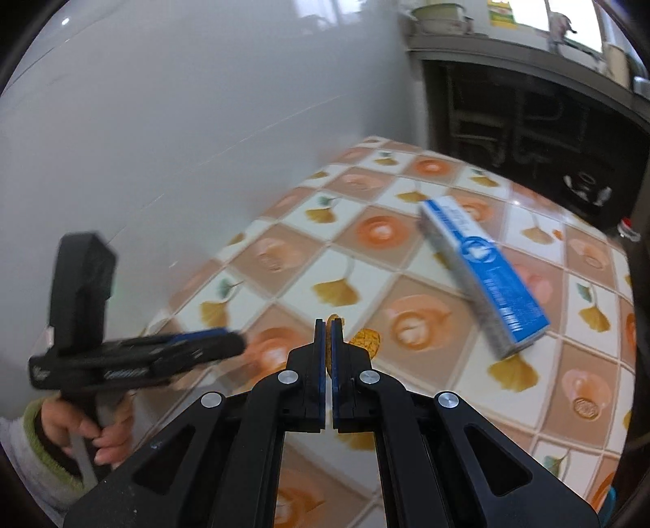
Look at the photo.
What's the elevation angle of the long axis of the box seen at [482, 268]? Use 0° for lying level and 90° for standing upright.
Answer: 0°
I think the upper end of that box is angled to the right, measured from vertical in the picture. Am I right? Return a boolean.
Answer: False
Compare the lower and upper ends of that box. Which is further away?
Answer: The upper end
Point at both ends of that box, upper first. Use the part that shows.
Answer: [426, 197] and [529, 345]
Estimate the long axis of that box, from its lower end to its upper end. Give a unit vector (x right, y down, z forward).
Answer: (-0.14, -0.69, 0.71)
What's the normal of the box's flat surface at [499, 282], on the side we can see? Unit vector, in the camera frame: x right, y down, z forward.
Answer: (-0.24, -0.68, -0.70)
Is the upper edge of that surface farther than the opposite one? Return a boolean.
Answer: True
